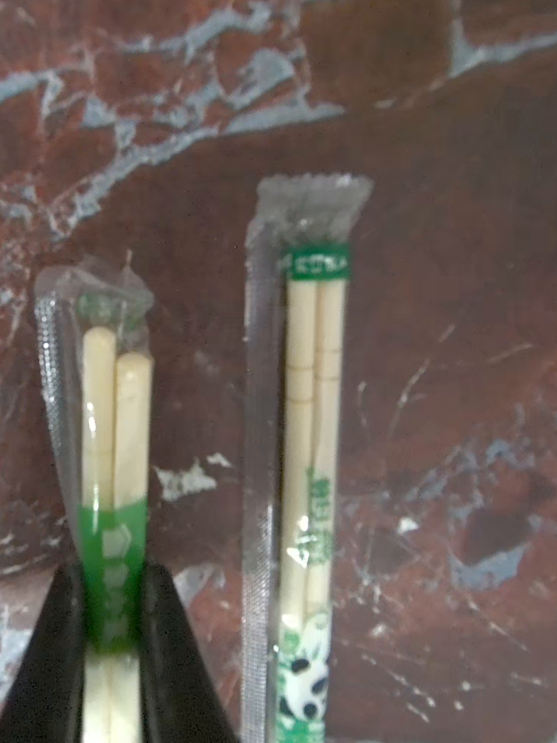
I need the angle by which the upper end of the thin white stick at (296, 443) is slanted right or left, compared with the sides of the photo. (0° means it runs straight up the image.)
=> Right by 2°
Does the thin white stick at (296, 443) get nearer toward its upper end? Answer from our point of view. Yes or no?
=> Yes
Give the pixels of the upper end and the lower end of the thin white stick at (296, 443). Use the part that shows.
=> (303, 281) and (289, 629)
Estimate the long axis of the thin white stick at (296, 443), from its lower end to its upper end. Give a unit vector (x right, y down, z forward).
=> x=0.05, y=-0.95, z=-0.31
